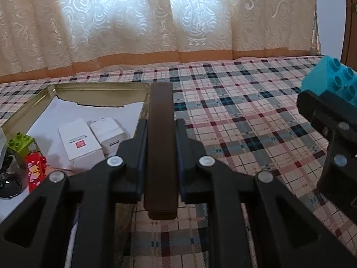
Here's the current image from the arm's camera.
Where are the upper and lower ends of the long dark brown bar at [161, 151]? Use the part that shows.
[161, 82] and [160, 220]
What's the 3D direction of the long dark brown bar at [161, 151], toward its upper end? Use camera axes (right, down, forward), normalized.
[-0.06, -0.80, 0.59]
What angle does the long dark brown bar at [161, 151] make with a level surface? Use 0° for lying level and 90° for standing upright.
12 degrees
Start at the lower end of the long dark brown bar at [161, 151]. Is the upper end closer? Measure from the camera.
no
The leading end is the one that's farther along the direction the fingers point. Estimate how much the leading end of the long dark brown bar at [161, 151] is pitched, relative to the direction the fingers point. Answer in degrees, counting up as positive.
21
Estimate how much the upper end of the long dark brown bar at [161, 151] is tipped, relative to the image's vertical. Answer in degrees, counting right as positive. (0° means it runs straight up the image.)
1
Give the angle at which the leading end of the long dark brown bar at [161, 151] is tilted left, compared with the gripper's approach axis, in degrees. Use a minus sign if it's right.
-1
